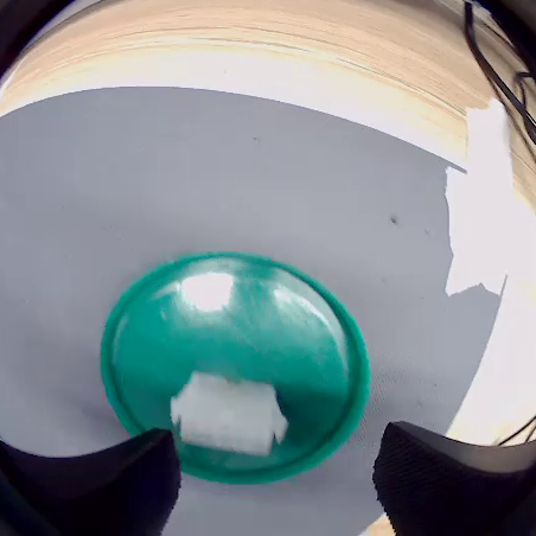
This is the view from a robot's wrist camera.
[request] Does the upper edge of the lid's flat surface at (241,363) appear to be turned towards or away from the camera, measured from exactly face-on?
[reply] Towards
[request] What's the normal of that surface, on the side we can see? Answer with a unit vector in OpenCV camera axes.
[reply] [-0.01, 0.09, -1.00]
